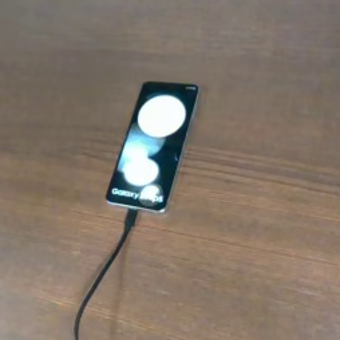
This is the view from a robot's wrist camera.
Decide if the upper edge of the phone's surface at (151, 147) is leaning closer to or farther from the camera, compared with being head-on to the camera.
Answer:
farther
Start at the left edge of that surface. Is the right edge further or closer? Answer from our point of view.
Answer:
closer
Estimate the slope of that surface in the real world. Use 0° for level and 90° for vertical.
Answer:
2 degrees
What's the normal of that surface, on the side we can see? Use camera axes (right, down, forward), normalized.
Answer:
[-0.19, -0.47, -0.86]
